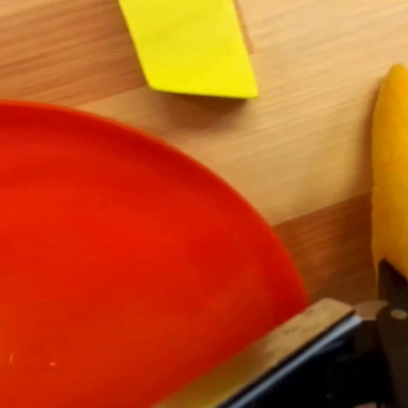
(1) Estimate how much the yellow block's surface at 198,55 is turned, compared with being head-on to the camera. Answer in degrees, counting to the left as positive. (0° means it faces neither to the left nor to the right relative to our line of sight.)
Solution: 7
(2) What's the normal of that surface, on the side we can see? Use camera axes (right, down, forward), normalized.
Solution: x=-0.11, y=0.13, z=-0.98
